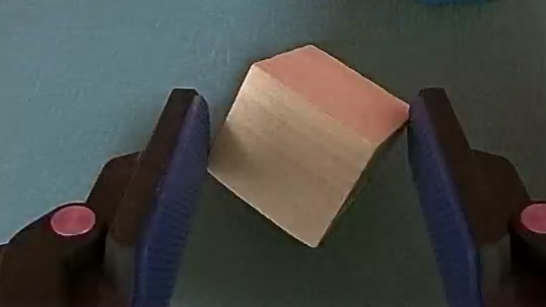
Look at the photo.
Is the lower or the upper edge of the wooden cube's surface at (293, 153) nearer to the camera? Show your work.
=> Normal (right, down, forward): x=-0.46, y=0.29, z=-0.84
Result: Upper
